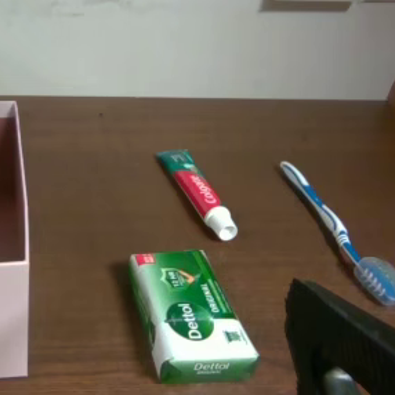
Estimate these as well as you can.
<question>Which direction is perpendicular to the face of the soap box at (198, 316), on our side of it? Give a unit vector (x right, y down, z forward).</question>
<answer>[0.19, -0.81, -0.55]</answer>
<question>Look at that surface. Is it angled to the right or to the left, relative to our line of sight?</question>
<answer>right</answer>
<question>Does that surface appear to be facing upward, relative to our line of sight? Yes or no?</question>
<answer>yes</answer>
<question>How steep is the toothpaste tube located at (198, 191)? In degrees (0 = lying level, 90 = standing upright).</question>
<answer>2 degrees</answer>
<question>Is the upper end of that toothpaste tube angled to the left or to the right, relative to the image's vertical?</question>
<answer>left</answer>
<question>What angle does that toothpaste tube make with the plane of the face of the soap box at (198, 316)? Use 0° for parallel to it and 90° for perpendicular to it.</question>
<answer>2 degrees</answer>
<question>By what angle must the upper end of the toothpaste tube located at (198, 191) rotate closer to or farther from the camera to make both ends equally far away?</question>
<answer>turn it closer to the camera by 51 degrees</answer>
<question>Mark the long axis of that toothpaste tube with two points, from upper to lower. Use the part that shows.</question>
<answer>(167, 146) and (231, 238)</answer>
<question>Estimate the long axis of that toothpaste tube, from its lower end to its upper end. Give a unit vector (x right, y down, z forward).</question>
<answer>[-0.35, -0.54, 0.76]</answer>
